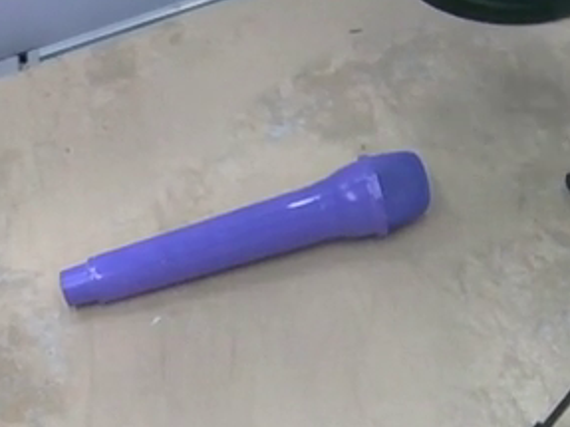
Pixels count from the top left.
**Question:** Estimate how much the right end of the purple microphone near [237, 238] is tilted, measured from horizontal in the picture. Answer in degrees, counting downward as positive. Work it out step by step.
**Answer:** Ends: right [427, 181]; left [62, 290]
Result: -17

